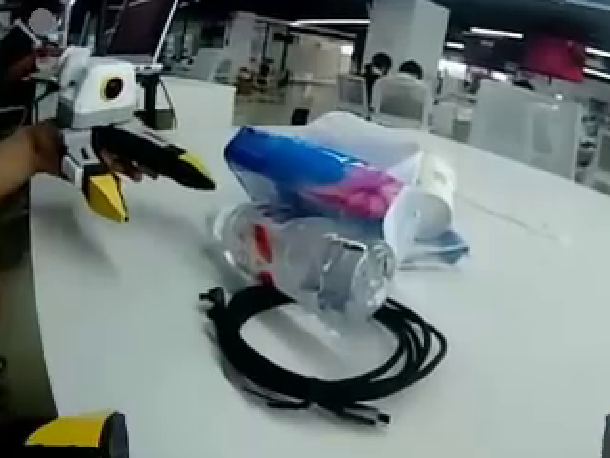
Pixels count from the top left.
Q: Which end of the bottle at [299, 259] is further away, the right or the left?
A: the left end
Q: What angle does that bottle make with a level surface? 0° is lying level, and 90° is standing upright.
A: 1°
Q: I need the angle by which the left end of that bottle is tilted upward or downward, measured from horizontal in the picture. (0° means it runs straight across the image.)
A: 26° upward
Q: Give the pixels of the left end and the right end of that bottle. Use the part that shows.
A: [215, 218] and [385, 299]
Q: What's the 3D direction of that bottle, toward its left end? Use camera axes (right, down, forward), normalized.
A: (-0.76, -0.33, 0.56)
